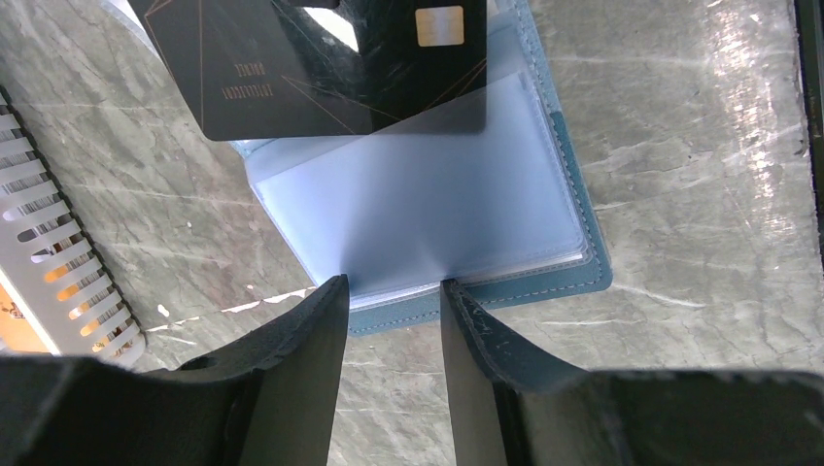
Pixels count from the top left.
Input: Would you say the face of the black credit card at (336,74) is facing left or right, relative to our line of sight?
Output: Left.
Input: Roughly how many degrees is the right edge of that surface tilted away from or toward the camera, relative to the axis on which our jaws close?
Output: 4 deg toward the camera.
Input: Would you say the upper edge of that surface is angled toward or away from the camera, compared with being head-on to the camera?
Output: Toward the camera.
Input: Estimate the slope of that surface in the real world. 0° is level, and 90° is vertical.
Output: 17 deg.
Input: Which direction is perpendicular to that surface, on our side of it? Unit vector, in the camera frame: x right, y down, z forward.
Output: [-0.08, 0.64, -0.76]
